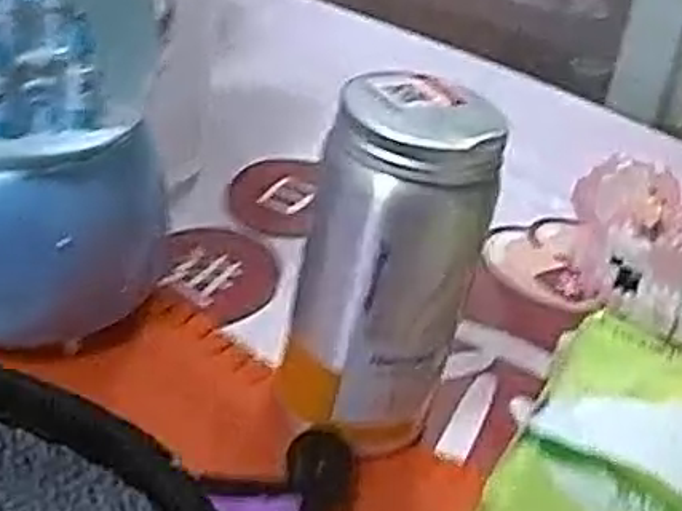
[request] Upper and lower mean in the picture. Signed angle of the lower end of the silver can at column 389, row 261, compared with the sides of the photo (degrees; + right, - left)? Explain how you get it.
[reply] Ends: lower column 335, row 444; upper column 440, row 77
Result: -16
